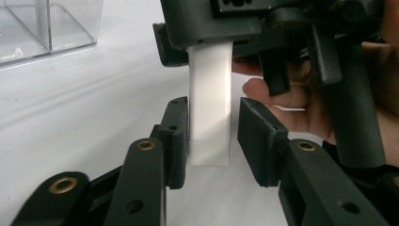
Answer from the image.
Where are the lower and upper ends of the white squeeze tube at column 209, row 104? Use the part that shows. column 208, row 165 and column 209, row 41
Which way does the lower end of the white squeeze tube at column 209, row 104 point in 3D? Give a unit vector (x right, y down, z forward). (0.00, 0.99, 0.12)
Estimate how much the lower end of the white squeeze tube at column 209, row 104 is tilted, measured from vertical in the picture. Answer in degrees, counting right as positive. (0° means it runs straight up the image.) 0
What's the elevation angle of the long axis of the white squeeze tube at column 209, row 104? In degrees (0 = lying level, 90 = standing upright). 40 degrees.
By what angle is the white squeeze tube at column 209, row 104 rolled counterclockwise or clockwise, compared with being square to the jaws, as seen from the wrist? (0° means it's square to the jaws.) 0 degrees.
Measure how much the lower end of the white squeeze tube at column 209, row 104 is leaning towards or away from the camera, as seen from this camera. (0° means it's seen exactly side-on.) 5 degrees away.
